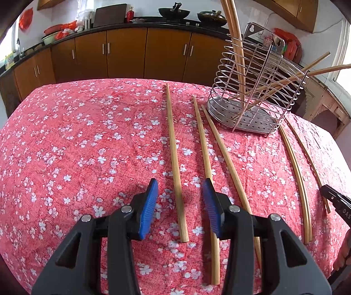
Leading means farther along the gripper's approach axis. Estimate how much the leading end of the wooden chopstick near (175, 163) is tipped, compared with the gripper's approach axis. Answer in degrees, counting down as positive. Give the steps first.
Ends: upper (167, 83); lower (184, 242)
Axis, lower to upper (right, down, forward): [-0.09, -0.78, 0.62]
Fingers: [0.03, -0.26, 0.96]
Result: -36
